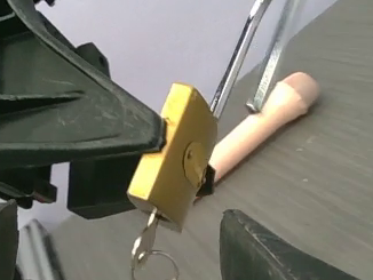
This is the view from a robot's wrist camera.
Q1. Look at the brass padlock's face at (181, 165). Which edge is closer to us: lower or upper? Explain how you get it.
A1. Normal (right, down, forward): x=0.82, y=0.14, z=-0.55
Result: the upper edge

